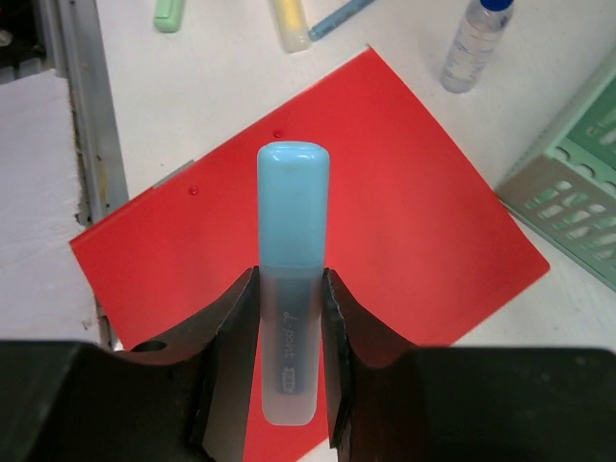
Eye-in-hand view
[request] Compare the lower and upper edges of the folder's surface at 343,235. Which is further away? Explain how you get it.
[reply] Normal (right, down, forward): [-0.05, -0.18, -0.98]
Result: upper
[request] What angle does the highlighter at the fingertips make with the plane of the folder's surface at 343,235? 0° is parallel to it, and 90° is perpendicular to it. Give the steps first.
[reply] Ends: upper 294,142; lower 287,425
Axis, lower to upper (right, down, forward): [0.04, -0.93, -0.35]
Other normal: [-0.05, -0.18, -0.98]
Result: 31°
